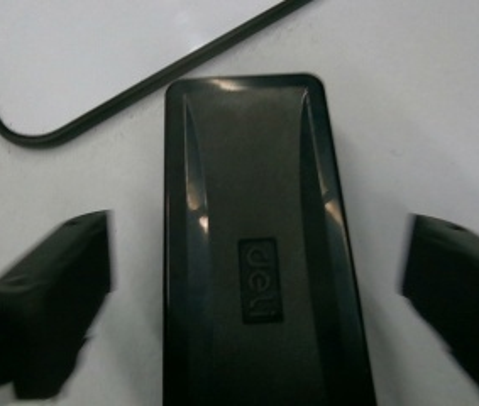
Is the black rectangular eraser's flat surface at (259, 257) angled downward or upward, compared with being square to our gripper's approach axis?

Up.

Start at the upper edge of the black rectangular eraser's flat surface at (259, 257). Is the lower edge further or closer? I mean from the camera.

Closer.

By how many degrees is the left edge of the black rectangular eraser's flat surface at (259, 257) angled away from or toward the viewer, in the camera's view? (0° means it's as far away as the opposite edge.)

Toward by 5°.

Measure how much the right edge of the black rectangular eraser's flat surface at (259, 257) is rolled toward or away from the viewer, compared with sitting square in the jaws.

Toward by 2°.

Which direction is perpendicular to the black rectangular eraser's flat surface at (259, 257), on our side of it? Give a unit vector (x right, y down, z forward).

(0.03, -0.34, -0.94)

